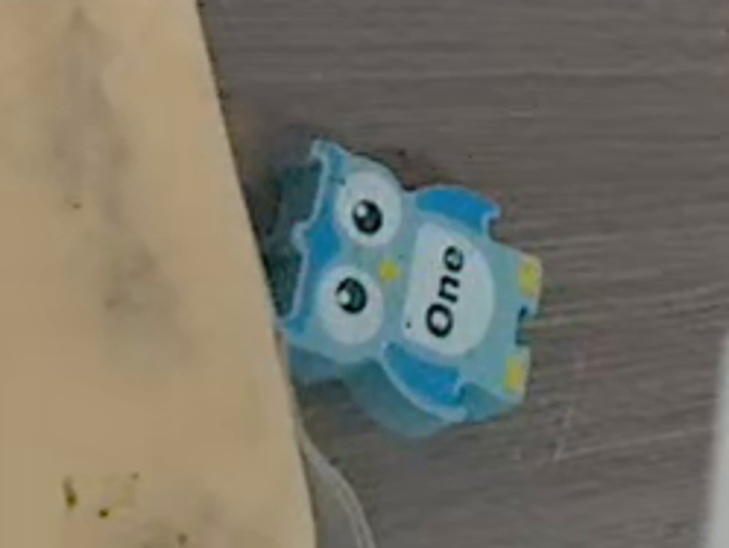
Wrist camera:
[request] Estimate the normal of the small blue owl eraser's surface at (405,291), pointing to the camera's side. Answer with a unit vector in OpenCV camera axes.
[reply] x=0.51, y=-0.24, z=-0.83
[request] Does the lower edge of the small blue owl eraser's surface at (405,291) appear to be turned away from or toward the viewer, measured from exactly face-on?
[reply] Toward.
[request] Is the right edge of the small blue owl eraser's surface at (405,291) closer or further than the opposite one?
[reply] Further.
